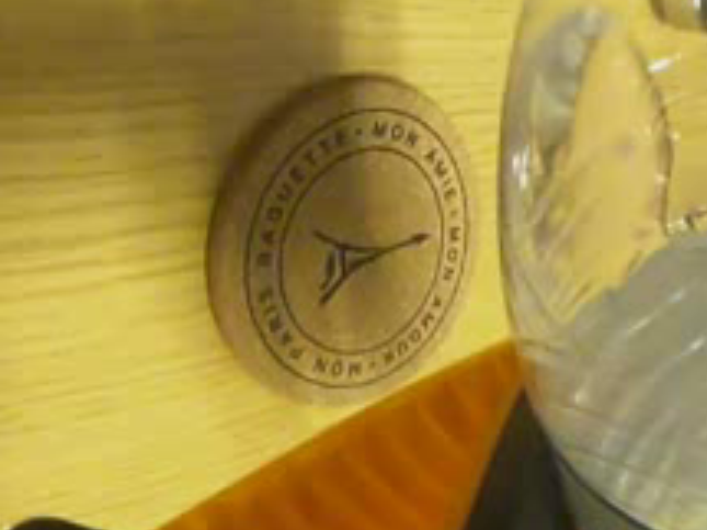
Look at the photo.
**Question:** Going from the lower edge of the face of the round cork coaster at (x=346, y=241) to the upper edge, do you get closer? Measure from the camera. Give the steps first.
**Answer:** Normal (right, down, forward): x=0.69, y=0.19, z=-0.70
Result: yes

